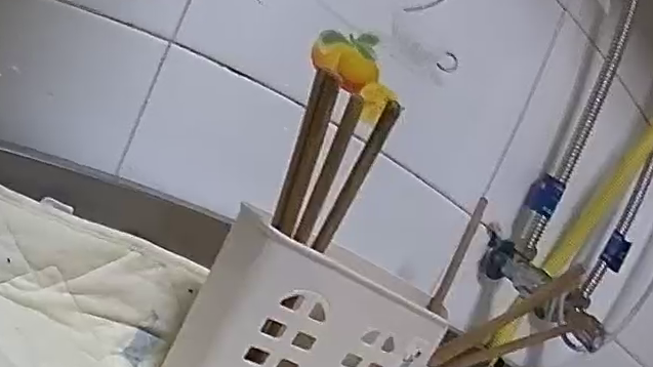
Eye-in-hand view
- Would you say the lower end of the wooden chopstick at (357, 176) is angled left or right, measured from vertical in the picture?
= Left
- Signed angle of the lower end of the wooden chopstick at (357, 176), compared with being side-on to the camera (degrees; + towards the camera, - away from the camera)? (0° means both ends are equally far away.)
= -26
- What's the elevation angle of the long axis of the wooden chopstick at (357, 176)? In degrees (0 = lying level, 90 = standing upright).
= 65°
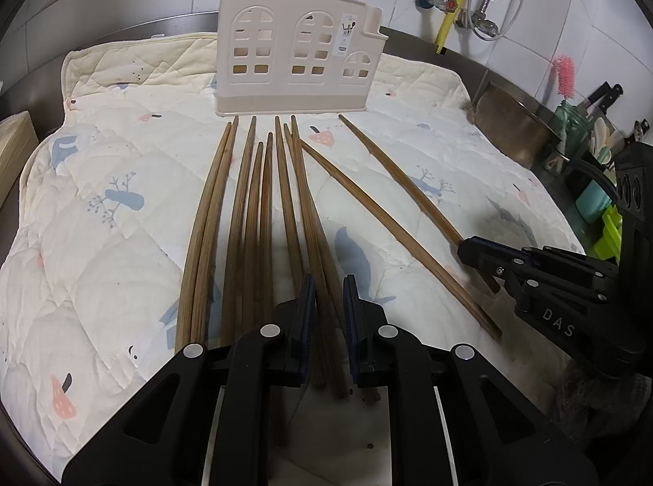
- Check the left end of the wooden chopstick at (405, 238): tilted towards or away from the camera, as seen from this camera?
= Away
